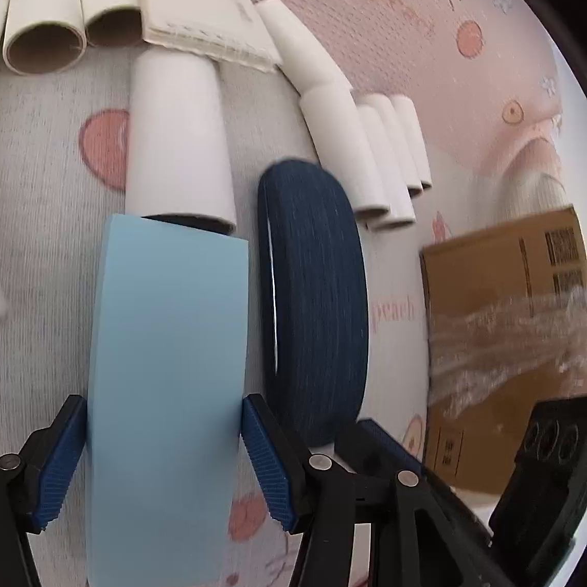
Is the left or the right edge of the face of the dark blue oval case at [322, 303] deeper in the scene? The right edge.
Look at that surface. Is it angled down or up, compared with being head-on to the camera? Up.
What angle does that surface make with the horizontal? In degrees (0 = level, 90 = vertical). 4 degrees.
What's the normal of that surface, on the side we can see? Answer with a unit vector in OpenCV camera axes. [0.62, -0.14, -0.77]
